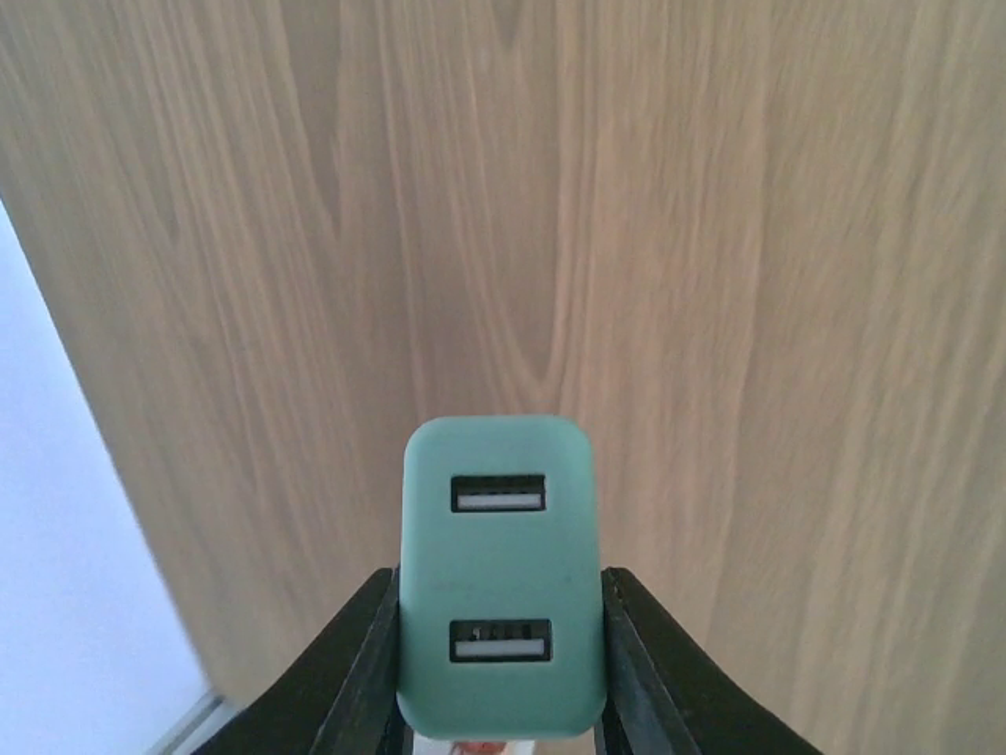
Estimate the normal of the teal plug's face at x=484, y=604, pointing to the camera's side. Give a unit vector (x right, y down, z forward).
[-0.01, -0.28, -0.96]

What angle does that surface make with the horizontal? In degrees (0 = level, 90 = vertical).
49°

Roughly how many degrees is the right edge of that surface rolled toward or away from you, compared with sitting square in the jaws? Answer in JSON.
{"direction": "none", "degrees": 0}

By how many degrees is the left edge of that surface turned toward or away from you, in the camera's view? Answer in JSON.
{"direction": "away", "degrees": 2}

